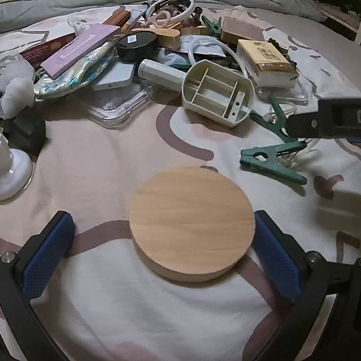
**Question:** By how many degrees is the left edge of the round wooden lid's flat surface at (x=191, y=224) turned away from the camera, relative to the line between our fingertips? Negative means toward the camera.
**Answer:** 1

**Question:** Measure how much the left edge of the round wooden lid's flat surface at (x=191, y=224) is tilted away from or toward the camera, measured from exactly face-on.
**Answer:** toward by 8 deg

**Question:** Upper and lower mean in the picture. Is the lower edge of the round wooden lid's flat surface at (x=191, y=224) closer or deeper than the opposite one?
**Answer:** closer

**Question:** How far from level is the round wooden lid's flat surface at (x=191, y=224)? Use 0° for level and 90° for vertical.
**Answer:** 1 deg

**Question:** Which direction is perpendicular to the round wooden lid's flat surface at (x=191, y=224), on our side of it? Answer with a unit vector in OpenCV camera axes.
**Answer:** (0.08, -0.57, -0.82)

